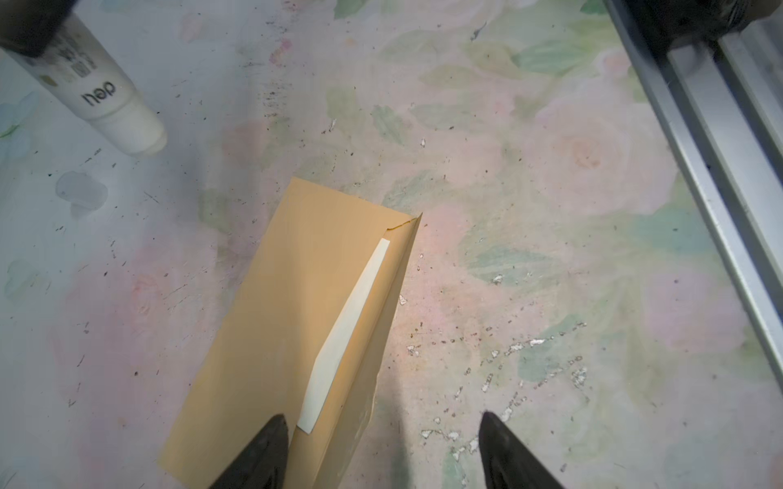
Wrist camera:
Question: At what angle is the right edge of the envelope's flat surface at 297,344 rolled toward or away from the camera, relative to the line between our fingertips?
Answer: 12° toward the camera.

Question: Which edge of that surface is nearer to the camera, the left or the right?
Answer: The right edge.

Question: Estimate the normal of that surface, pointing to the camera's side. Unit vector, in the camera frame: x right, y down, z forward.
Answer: (-0.17, -0.31, -0.94)

